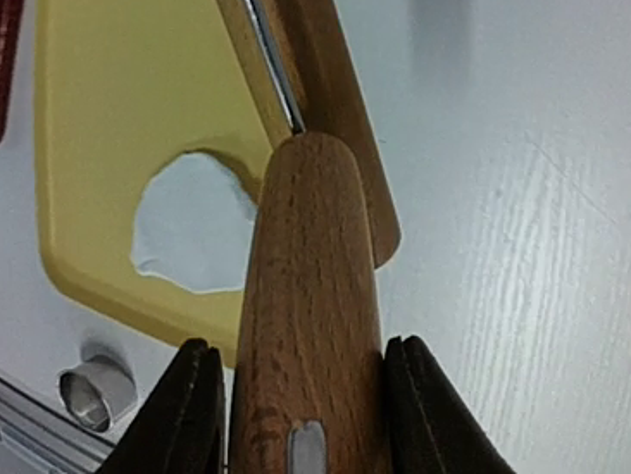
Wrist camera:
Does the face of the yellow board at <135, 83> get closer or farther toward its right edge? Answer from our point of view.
Closer.
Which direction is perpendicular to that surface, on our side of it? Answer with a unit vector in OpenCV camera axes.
[-0.42, 0.33, -0.85]
